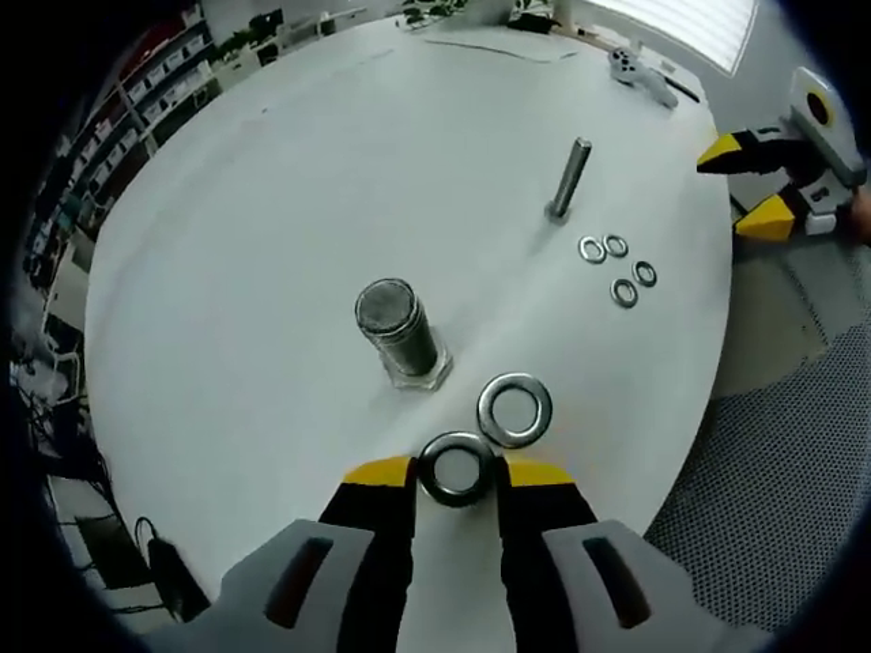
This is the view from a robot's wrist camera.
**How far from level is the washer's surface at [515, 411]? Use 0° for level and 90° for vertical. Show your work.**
Normal (right, down, forward): (-0.08, -0.34, -0.94)
Up: (-0.08, -0.34, -0.94)
Result: 0 deg

